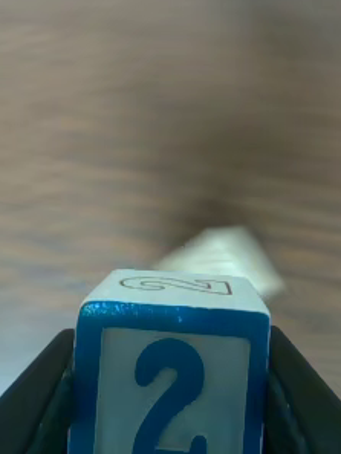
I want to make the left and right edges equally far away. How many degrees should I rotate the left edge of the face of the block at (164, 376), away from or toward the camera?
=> 0 degrees
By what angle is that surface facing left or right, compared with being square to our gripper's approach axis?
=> 0 degrees
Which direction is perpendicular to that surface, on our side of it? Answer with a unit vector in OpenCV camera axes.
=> [0.02, -0.02, -1.00]
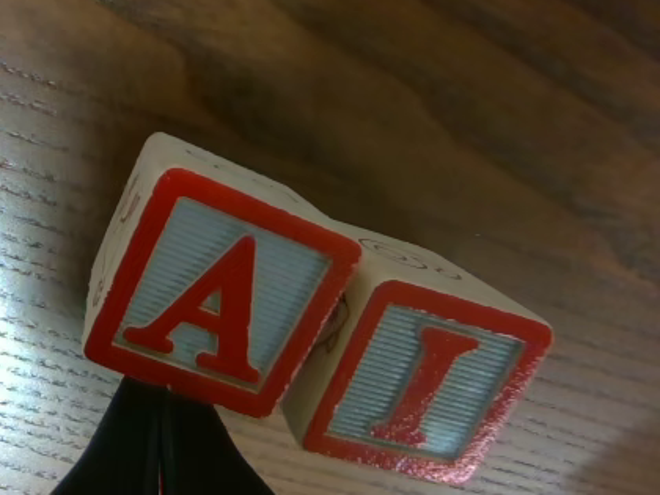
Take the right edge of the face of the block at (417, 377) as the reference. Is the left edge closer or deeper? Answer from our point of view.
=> Closer
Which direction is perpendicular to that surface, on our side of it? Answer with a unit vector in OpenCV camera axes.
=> [0.36, 0.35, -0.87]
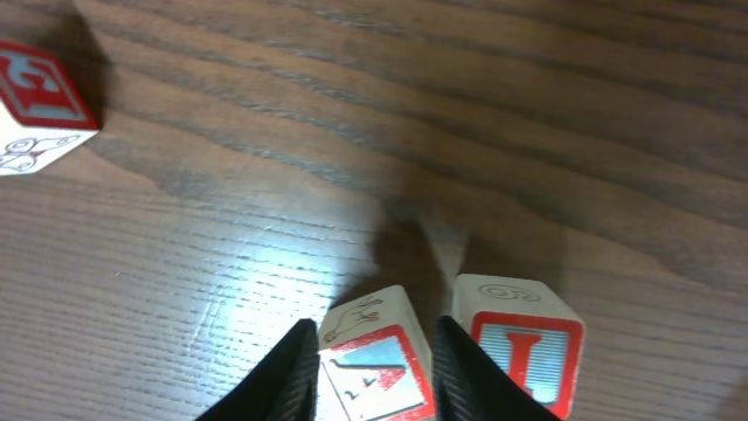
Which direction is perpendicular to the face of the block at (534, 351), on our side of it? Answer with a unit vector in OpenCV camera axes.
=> [-0.07, 0.17, -0.98]
